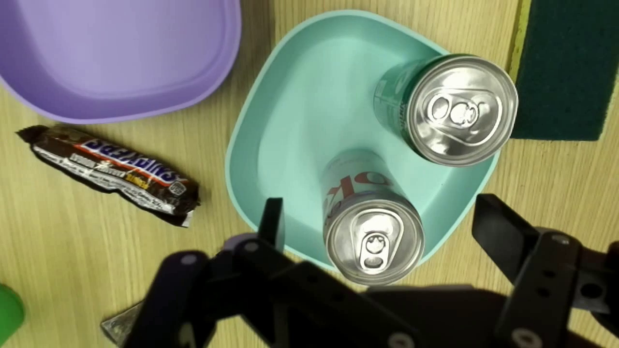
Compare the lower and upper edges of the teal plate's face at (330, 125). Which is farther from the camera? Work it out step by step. Normal (right, down, forward): x=-0.02, y=0.30, z=-0.95
Result: Lower
